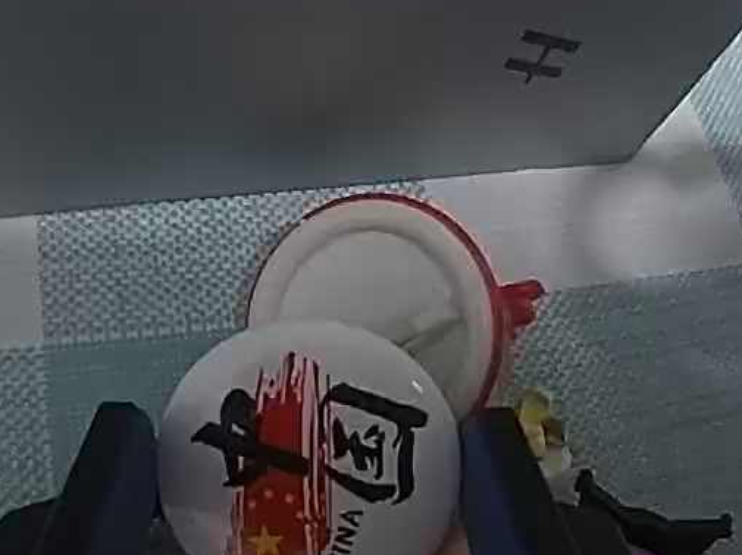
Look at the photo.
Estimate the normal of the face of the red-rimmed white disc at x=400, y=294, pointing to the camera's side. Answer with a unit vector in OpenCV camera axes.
(-0.03, -0.25, -0.97)

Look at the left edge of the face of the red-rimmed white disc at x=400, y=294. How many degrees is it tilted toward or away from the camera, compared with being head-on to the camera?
0 deg

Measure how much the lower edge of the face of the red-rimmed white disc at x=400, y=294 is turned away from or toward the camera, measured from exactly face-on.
14 deg toward the camera

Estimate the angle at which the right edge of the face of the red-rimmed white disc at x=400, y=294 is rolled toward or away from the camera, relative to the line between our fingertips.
7 deg toward the camera

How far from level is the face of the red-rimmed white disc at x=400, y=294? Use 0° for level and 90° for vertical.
19 deg

